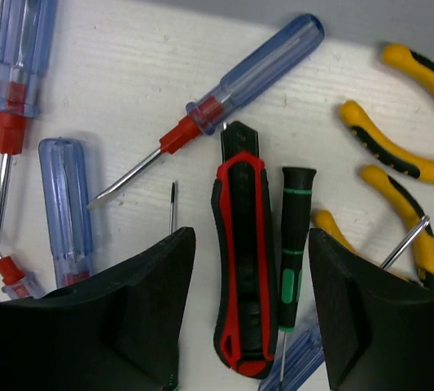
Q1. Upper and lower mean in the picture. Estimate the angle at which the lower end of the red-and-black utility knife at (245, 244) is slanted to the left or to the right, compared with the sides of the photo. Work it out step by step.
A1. Ends: lower (250, 379); upper (240, 121)
Result: to the right by 2°

